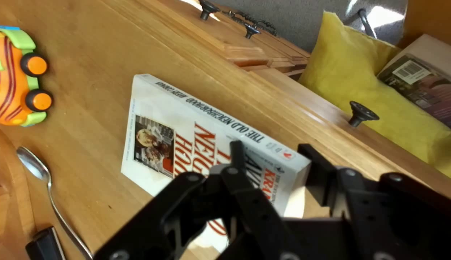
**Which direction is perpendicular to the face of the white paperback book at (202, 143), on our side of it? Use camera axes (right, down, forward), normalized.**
x=-0.59, y=0.19, z=-0.78

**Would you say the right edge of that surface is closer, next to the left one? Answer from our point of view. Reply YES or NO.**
YES

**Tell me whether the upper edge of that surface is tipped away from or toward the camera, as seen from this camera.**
Toward.

